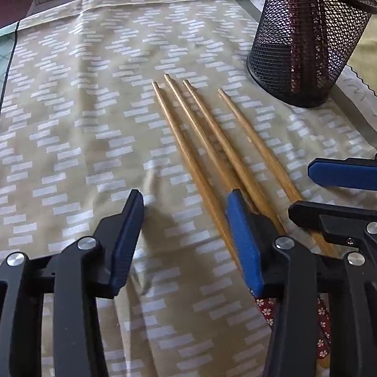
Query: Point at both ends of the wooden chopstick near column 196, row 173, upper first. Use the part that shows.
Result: column 153, row 81 and column 240, row 263
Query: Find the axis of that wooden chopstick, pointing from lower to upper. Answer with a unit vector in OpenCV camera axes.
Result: [-0.38, -0.85, 0.35]
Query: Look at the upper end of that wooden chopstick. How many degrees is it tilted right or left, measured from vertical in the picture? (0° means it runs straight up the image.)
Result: Left by 26 degrees
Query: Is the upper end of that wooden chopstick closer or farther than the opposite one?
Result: Farther
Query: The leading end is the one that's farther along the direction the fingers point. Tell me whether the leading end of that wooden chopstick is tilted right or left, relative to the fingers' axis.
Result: Left
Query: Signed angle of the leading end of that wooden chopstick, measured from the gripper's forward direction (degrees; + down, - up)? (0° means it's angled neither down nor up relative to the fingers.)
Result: -39
